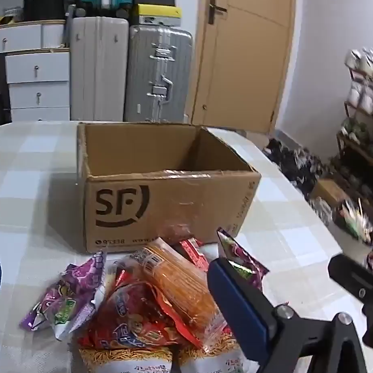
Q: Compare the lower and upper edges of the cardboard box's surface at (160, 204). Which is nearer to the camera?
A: upper
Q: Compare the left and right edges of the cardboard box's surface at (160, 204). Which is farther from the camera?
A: right
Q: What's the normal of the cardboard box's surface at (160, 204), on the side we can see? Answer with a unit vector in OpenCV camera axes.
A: (0.37, 0.54, -0.76)
